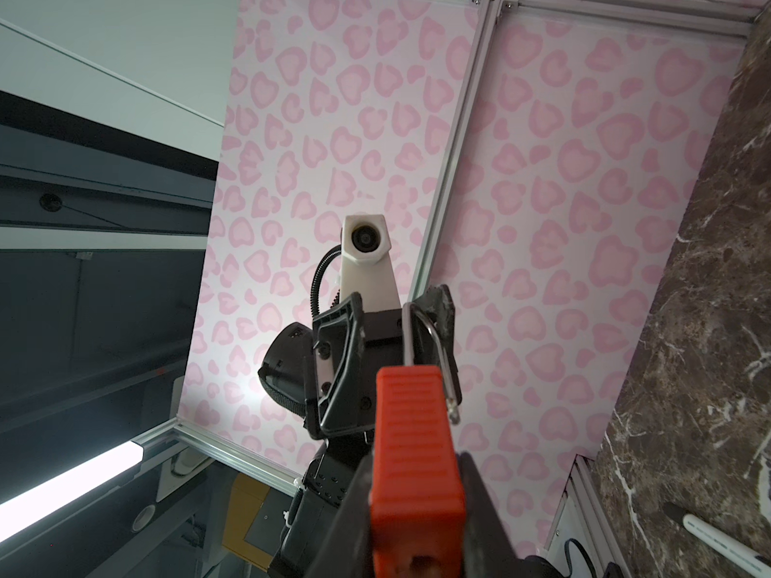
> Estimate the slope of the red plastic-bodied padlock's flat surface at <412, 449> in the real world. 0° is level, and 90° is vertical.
78 deg
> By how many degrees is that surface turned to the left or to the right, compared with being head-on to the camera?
to the left by 3 deg
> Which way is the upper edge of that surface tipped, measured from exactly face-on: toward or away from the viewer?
away from the viewer
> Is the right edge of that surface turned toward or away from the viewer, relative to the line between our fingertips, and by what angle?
toward the viewer by 2 deg
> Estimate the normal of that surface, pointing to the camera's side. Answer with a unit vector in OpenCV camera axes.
(-0.08, -0.90, -0.43)
